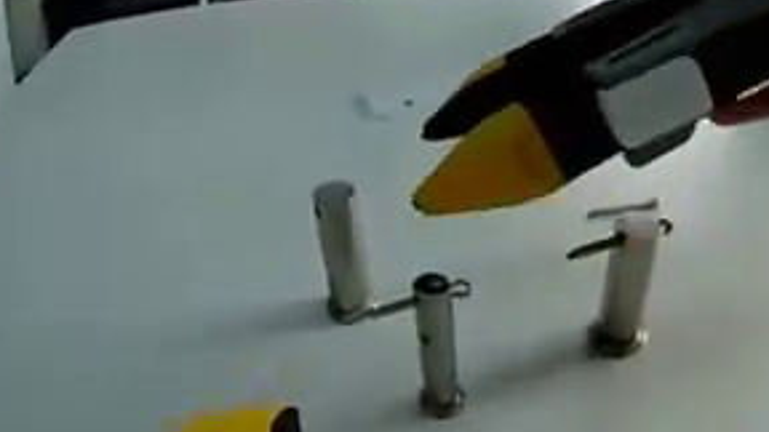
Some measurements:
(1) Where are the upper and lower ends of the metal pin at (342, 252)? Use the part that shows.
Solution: (331, 182) and (356, 321)
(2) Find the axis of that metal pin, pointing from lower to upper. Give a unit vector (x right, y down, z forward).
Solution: x=-0.09, y=-0.85, z=-0.52
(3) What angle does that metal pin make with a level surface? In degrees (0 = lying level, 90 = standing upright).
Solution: 88 degrees
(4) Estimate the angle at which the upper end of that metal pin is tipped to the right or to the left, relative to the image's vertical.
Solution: To the left by 10 degrees
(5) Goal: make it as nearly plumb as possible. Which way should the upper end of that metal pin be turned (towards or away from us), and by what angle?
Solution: Turn it towards us by 2 degrees
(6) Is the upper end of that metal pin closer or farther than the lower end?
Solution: Closer
